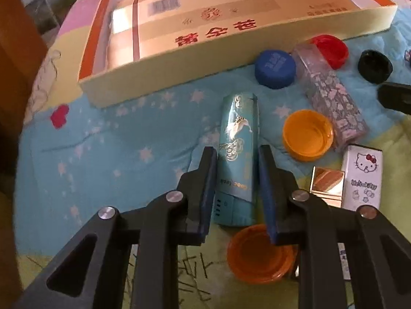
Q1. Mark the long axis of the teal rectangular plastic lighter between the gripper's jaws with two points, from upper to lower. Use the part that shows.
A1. (241, 92) and (233, 226)

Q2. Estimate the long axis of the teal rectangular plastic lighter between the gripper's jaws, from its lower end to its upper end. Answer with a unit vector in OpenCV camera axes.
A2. (0.12, -0.93, 0.34)

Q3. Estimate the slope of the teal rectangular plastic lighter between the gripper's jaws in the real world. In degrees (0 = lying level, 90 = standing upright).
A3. 2 degrees

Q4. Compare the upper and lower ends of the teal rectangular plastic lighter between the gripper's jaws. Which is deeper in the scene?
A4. The upper end

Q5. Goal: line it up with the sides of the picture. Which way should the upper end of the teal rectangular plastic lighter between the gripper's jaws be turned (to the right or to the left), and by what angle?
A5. Turn it 3 degrees to the left

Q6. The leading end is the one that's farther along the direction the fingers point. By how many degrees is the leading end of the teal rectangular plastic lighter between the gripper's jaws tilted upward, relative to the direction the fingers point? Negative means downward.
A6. 39

